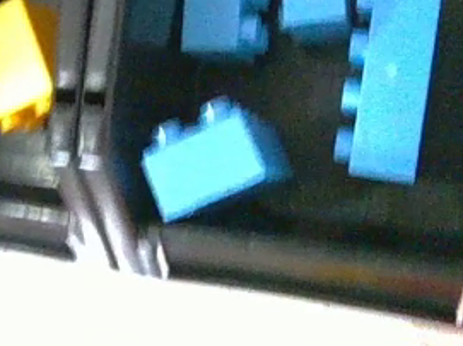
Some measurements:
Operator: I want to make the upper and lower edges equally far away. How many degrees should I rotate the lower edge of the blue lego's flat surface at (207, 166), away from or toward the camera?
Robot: turn it away from the camera by 1 degree
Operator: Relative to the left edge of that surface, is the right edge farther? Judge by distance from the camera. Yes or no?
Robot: no
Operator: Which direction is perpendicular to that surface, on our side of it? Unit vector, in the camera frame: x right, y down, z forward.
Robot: [-0.20, 0.00, -0.98]
